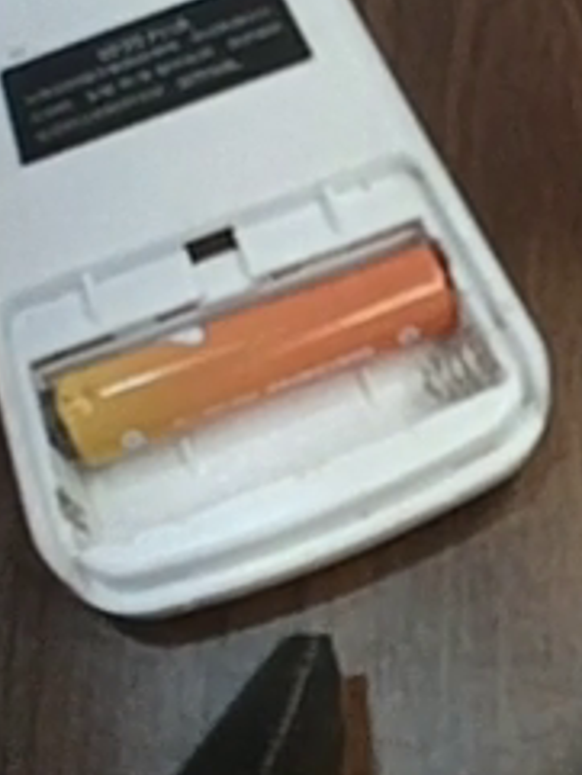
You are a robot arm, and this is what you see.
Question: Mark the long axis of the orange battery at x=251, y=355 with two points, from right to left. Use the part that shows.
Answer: x=448, y=277 and x=52, y=430

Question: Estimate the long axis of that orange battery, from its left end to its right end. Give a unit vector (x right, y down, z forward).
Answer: x=0.92, y=-0.37, z=0.10

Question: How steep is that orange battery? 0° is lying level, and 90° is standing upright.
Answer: 4 degrees

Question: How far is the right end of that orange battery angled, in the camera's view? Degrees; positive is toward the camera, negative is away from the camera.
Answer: -5

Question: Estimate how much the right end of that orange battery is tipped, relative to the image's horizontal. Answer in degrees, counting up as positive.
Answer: 21

